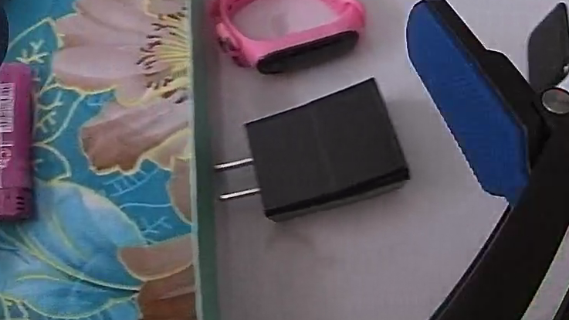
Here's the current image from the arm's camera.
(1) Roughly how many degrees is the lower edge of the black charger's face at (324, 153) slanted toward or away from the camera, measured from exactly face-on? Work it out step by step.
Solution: Normal (right, down, forward): [-0.14, -0.25, -0.96]
Result: 15 degrees toward.
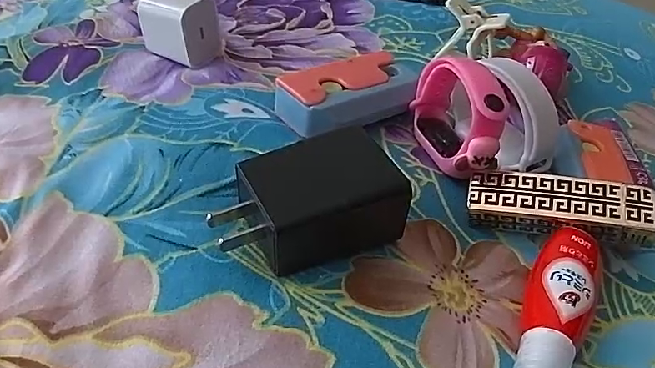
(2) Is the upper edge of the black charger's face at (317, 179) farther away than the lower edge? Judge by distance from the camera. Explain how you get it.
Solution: Normal (right, down, forward): [0.01, -0.69, -0.73]
Result: Yes.
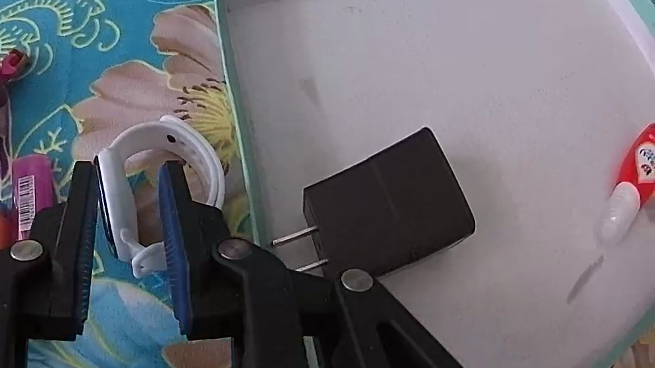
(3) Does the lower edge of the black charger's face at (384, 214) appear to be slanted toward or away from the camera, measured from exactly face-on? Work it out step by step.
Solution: Normal (right, down, forward): [0.02, -0.39, -0.92]
Result: Toward.
